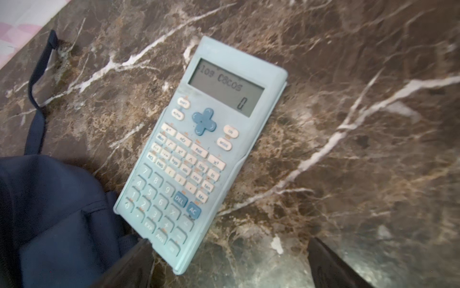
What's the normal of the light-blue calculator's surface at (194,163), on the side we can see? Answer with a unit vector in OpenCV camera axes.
(-0.25, -0.12, -0.96)
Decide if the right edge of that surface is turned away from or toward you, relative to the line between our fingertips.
toward me
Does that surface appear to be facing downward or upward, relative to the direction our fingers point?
upward
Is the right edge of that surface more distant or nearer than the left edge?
nearer
